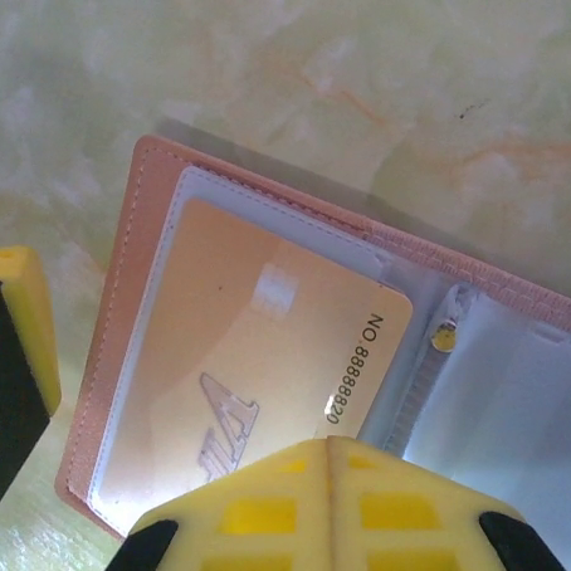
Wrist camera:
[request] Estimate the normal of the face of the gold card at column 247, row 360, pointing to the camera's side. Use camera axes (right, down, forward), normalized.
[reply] [-0.47, 0.12, -0.87]
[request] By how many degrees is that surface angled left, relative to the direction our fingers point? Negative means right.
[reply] 25
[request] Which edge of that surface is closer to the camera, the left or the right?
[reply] right
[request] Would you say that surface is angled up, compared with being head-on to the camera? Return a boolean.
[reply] false
